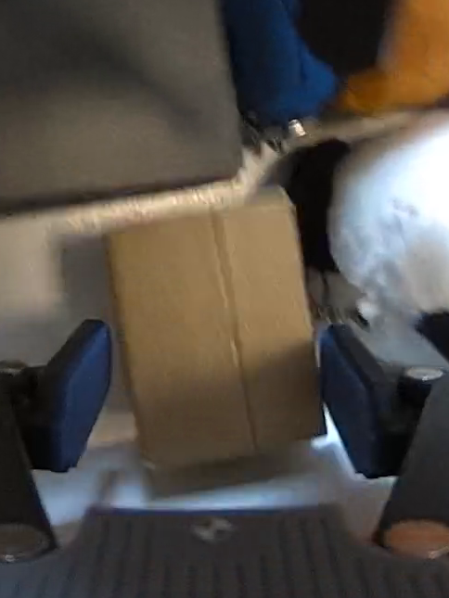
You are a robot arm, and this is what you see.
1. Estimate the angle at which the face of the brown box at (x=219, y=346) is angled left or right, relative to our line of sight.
Right by 7 deg
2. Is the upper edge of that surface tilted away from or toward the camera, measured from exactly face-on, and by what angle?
Toward by 5 deg
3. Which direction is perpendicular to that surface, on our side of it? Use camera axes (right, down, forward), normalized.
[0.13, 0.01, -0.99]
